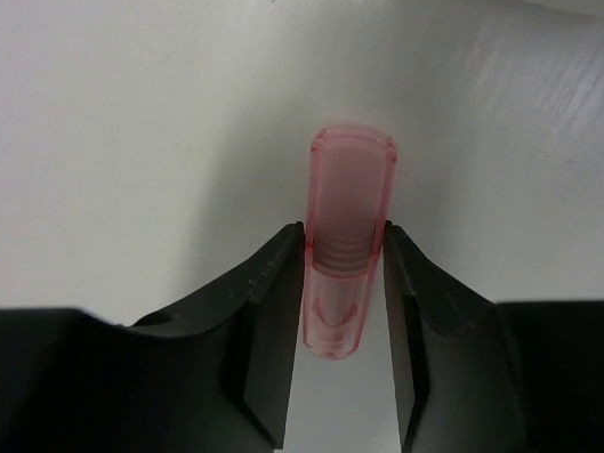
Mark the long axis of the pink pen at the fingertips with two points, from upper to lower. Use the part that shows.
column 356, row 124 and column 329, row 359
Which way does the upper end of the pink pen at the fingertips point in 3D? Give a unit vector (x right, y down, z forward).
(0.07, -0.90, -0.42)
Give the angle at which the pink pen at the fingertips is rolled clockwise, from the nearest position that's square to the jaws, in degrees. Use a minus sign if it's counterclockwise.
8
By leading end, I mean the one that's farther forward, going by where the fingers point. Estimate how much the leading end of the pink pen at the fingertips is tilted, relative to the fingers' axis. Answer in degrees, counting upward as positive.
59
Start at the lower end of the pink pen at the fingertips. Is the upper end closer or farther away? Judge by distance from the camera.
closer
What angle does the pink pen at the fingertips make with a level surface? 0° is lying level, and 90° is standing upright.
1 degree
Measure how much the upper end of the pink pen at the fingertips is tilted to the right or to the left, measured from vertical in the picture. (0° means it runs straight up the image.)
6 degrees to the right
